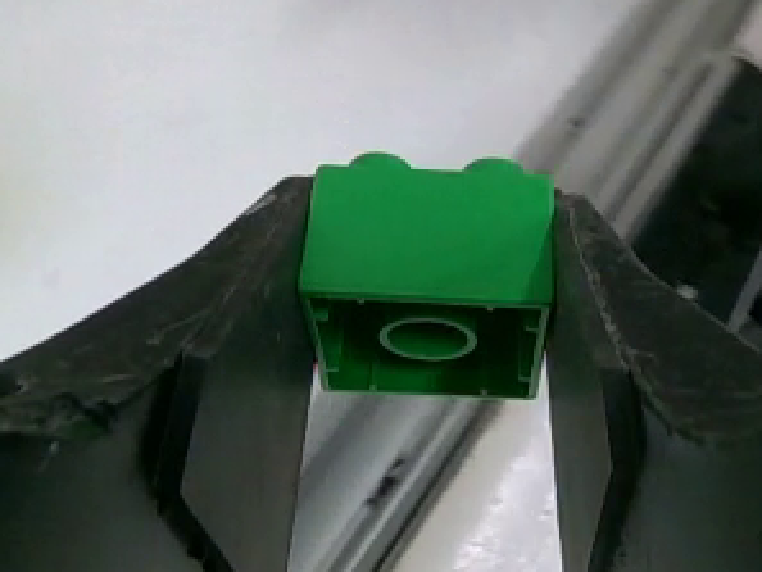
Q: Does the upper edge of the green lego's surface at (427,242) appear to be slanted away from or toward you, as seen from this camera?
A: Away from me.
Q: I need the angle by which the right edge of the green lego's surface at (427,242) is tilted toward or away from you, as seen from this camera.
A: 3 degrees toward me.
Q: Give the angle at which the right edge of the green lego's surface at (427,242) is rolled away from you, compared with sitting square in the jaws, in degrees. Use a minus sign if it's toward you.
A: 0
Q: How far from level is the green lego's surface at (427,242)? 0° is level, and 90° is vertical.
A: 30 degrees.
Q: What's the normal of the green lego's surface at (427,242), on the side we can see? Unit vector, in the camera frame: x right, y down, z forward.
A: x=-0.08, y=-0.37, z=-0.93
